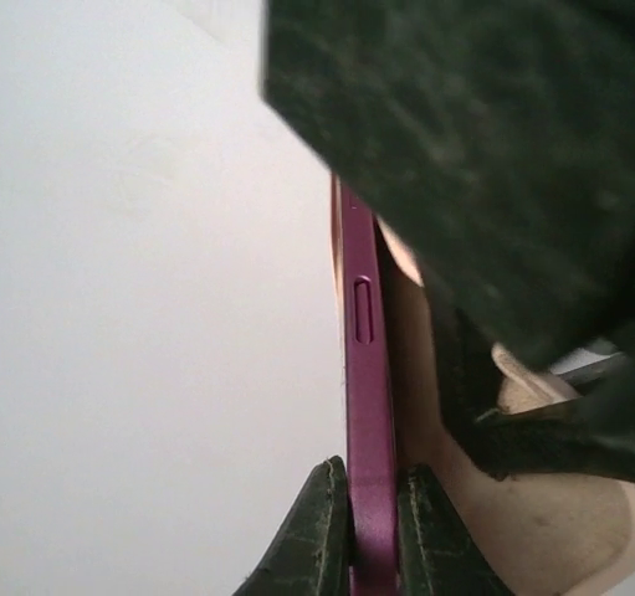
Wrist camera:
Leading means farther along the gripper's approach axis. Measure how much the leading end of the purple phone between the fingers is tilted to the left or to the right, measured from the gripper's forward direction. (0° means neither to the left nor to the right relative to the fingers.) Left by 3 degrees.
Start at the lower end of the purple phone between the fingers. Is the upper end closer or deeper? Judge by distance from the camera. Deeper.
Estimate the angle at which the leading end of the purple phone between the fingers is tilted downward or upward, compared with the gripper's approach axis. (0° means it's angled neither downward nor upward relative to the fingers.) Up by 26 degrees.
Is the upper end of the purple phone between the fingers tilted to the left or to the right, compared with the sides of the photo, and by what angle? Left by 3 degrees.
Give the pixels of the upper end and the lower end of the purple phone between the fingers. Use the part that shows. (357, 182) and (379, 595)
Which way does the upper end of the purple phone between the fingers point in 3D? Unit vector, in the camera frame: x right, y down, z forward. (0.01, -0.78, 0.62)
